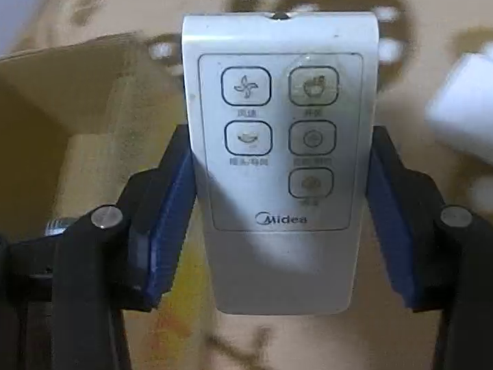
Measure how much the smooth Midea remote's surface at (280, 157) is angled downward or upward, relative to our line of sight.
Down by 26°.

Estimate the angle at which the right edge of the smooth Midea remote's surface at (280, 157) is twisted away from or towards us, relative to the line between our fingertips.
0°.

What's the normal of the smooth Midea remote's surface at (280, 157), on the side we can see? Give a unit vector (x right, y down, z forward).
[-0.06, 0.49, -0.87]

